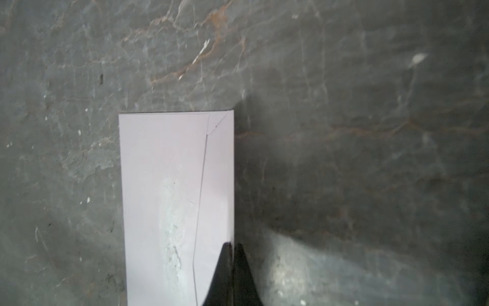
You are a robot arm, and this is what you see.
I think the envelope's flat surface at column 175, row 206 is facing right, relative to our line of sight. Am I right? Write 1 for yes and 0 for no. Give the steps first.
Normal (right, down, forward): x=-0.35, y=0.10, z=-0.93
Result: 0
